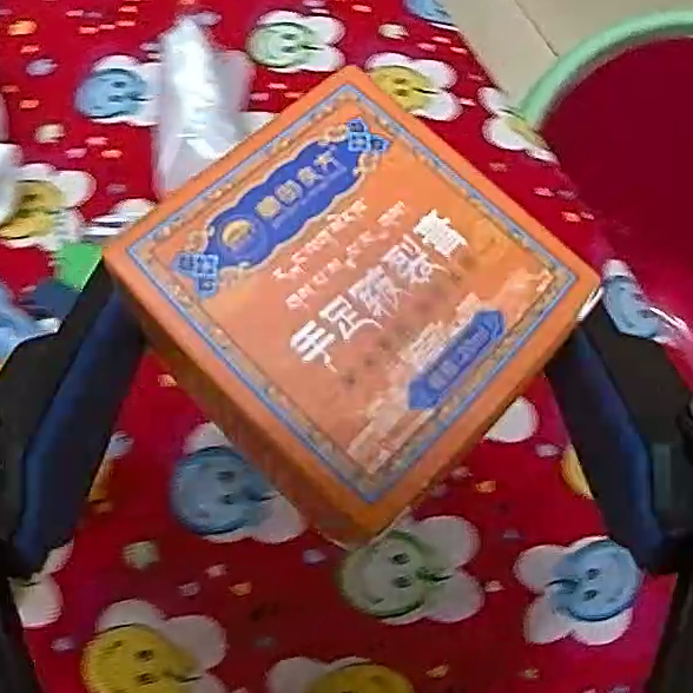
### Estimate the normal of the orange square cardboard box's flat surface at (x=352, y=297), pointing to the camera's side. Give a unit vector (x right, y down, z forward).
[0.11, -0.25, -0.96]

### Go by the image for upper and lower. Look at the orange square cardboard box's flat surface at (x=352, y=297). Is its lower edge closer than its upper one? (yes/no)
yes

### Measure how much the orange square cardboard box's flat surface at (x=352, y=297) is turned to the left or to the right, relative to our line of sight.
right by 7°

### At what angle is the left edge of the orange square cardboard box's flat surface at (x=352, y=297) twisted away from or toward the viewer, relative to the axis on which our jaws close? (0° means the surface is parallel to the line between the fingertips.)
toward by 6°

